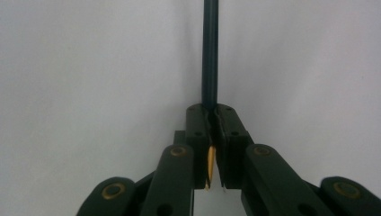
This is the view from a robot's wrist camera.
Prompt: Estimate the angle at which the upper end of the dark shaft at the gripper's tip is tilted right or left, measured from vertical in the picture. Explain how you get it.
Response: Ends: upper (210, 0); lower (209, 110)
Result: 1 degree right

